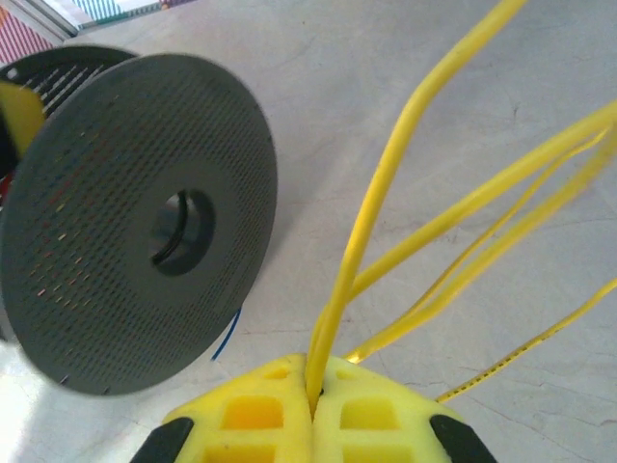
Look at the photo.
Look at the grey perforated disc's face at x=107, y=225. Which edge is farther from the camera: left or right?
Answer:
Right
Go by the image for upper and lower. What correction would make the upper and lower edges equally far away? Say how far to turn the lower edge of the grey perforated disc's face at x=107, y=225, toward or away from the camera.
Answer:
Turn it 20° toward the camera
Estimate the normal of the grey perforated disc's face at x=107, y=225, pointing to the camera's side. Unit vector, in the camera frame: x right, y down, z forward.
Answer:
(0.84, 0.30, -0.46)
